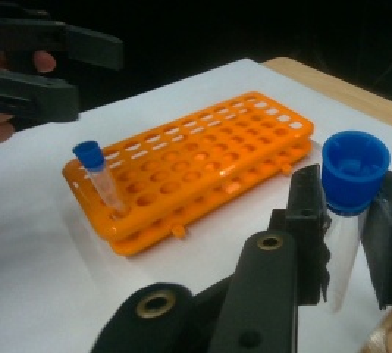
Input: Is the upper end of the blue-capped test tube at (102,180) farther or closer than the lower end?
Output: closer
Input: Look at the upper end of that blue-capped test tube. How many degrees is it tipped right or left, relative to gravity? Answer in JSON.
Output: {"direction": "right", "degrees": 1}
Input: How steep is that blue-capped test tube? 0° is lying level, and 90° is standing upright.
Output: 79°
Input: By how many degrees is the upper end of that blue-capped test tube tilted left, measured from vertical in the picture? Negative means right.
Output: 28
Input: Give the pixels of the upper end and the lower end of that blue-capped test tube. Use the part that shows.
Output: (82,142) and (121,216)
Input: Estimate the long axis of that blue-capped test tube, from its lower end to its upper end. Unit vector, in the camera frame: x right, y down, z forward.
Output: (-0.11, -0.65, -0.76)
